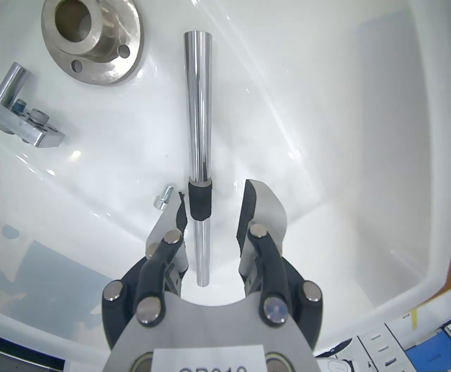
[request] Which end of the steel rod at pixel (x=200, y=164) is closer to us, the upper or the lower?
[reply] upper
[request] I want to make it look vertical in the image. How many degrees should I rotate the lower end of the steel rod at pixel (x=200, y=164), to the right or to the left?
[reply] turn it 1° left
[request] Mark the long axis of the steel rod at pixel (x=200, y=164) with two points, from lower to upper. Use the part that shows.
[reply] (x=202, y=286) and (x=198, y=30)
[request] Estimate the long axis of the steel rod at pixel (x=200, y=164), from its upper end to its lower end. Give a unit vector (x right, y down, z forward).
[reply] x=-0.06, y=0.85, z=0.52
